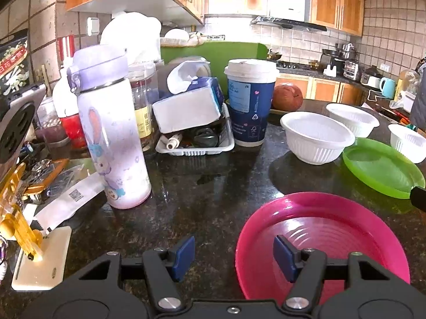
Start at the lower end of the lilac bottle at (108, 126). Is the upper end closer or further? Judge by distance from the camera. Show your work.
Ends: upper (93, 45); lower (135, 206)
Axis, lower to upper (right, down, forward): x=-0.06, y=-0.85, z=-0.52
Result: closer

